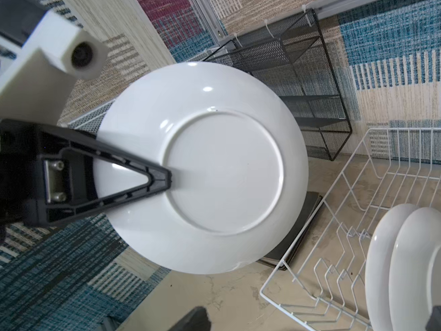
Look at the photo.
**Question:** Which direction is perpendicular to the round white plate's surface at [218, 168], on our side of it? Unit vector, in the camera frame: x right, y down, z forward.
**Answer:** (0.01, -0.03, -1.00)

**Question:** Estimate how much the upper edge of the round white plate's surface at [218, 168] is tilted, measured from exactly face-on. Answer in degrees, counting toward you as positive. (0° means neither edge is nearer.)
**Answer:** -1

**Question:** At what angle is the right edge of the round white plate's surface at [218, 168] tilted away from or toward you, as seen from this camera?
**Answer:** 0°.

